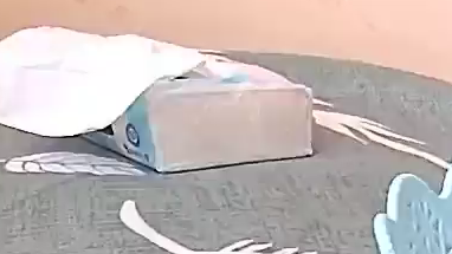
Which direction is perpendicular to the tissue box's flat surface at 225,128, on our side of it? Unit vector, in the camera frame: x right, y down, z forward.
[0.53, 0.19, -0.83]
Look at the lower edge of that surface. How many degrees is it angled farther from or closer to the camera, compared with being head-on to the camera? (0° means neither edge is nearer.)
13° farther from the camera.
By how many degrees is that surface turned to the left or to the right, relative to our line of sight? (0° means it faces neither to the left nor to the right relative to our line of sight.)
33° to the right.
